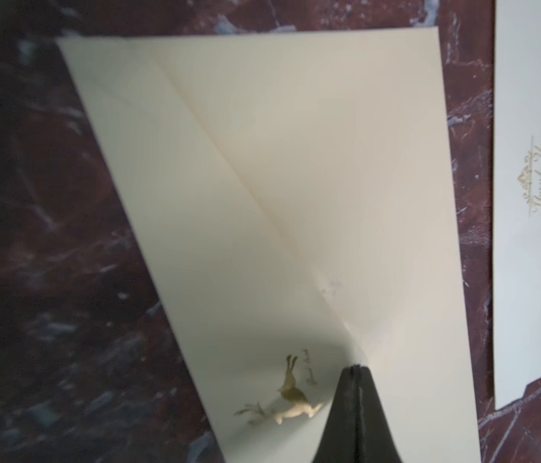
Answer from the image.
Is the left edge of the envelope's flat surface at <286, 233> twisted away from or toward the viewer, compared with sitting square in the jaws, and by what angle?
toward by 21 degrees

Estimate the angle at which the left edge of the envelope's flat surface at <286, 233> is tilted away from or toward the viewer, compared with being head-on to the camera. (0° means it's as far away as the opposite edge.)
toward by 6 degrees

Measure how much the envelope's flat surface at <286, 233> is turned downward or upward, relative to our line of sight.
down by 9 degrees

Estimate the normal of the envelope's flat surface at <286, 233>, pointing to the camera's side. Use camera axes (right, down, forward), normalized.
[0.05, 0.15, -0.99]

